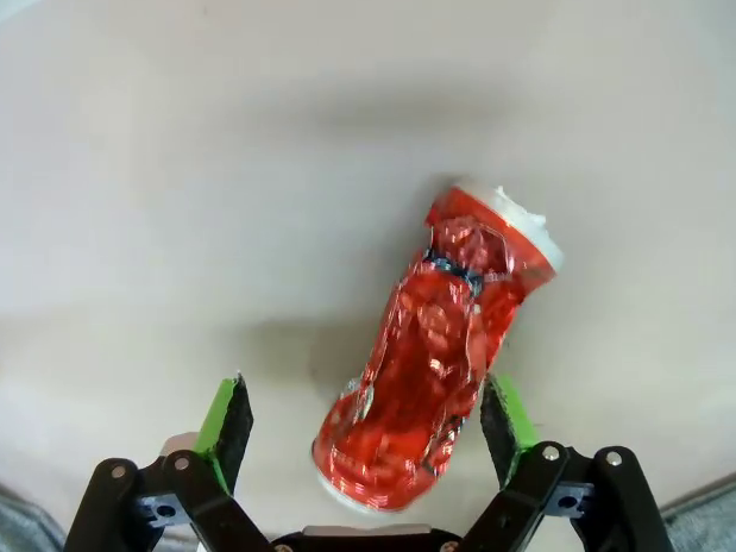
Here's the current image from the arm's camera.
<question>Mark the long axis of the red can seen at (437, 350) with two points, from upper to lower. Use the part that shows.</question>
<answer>(508, 192) and (355, 503)</answer>
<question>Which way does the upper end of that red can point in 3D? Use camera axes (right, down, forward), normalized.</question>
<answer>(0.40, -0.91, -0.11)</answer>
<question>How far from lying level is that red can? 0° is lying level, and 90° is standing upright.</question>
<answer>7°</answer>
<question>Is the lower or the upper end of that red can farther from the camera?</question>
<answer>Lower</answer>
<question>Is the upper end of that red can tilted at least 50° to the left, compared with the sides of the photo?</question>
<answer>Nope</answer>
